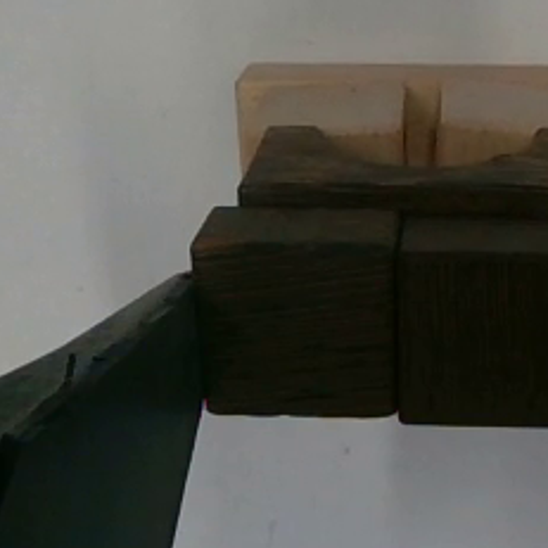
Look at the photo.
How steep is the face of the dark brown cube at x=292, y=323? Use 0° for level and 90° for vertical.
5°.
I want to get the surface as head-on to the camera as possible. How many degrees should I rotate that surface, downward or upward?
Turn it 26° up.
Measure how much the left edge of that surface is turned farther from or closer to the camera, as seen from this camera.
10° farther.
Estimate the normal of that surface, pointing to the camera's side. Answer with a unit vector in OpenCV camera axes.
(-0.18, 0.39, -0.90)
